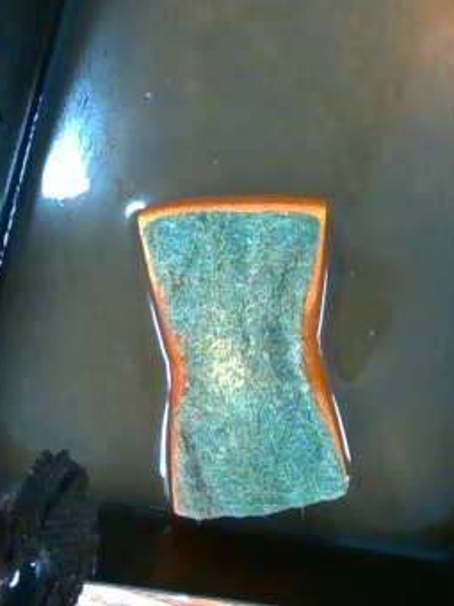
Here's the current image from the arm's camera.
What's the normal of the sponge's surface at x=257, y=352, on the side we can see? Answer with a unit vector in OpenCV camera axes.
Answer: (-0.07, 0.21, -0.98)
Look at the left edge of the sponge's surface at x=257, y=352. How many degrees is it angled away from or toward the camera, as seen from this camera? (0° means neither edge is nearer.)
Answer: away by 1°
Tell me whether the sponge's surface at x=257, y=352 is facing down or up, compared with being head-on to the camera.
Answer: down
